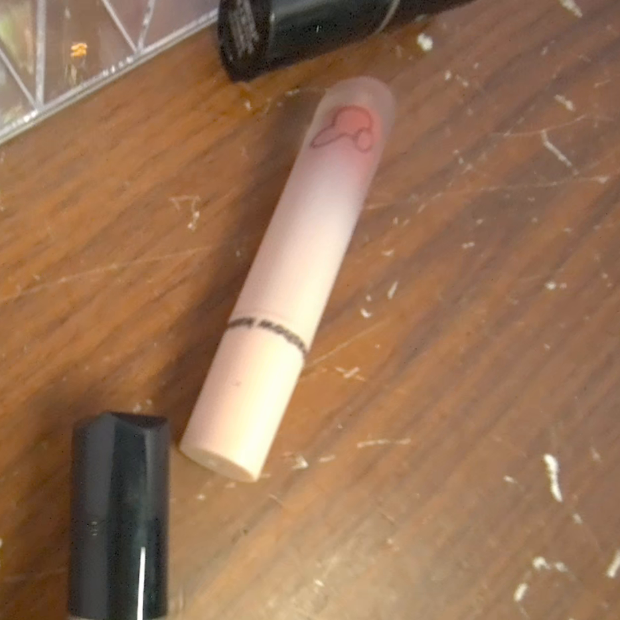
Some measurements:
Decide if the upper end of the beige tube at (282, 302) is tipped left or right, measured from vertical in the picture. right
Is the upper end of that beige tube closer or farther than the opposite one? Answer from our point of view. farther
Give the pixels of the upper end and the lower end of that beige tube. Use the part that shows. (372, 78) and (215, 471)
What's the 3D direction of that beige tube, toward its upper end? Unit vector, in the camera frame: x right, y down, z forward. x=0.29, y=-0.82, z=0.49
